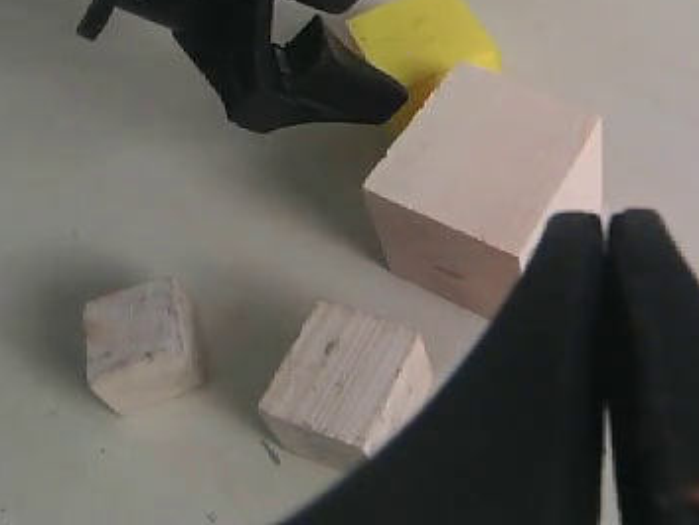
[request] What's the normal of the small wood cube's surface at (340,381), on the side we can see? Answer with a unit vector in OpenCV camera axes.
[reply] [-0.21, -0.46, -0.86]
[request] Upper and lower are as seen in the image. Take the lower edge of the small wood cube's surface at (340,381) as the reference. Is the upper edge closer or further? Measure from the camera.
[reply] further
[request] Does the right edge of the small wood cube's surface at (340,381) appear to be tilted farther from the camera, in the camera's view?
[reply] no
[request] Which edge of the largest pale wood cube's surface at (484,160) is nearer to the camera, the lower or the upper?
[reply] lower
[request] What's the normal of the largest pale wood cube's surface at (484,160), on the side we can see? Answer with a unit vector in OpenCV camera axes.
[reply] [-0.19, -0.47, -0.86]
